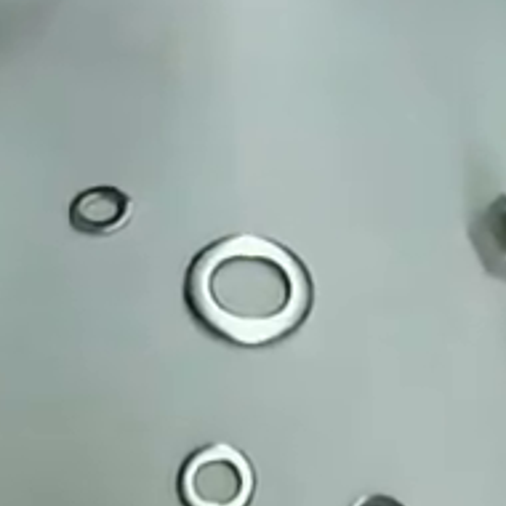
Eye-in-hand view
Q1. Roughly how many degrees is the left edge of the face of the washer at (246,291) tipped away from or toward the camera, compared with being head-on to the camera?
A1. 7° toward

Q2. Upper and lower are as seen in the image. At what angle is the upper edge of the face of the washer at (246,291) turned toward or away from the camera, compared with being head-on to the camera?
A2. 32° away

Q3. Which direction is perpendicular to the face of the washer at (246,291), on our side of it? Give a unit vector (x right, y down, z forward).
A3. x=0.12, y=-0.58, z=-0.80

